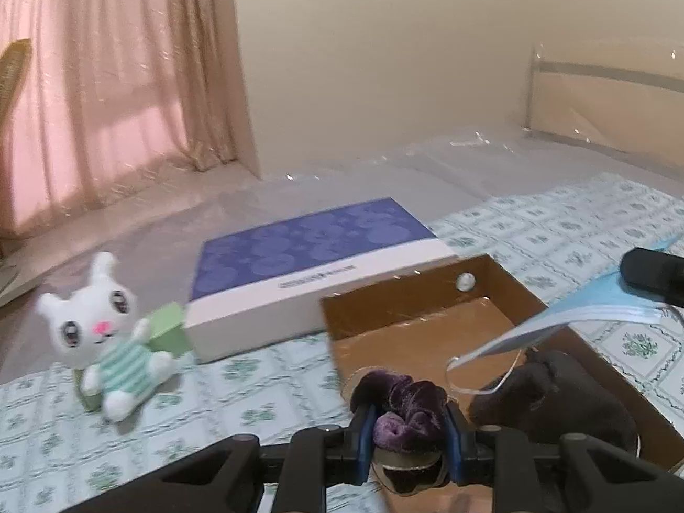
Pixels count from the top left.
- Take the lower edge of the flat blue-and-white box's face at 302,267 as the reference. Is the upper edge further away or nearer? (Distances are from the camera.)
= further away
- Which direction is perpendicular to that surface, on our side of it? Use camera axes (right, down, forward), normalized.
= (-0.16, -0.88, -0.44)
